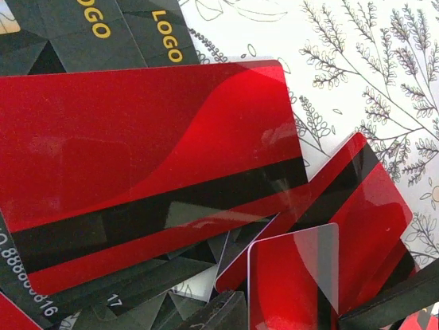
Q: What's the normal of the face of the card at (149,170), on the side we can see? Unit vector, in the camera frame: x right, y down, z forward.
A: [0.31, -0.03, -0.95]
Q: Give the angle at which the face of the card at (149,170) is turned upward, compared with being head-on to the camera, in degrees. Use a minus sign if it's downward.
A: 1
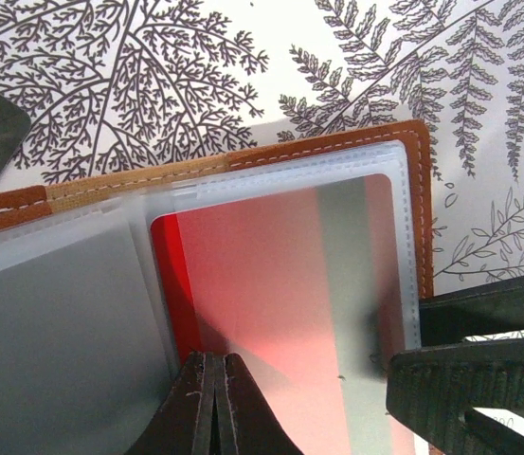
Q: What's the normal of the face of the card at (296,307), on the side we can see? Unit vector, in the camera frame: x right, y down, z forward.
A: [0.23, 0.21, -0.95]
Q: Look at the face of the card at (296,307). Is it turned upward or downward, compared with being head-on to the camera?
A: down
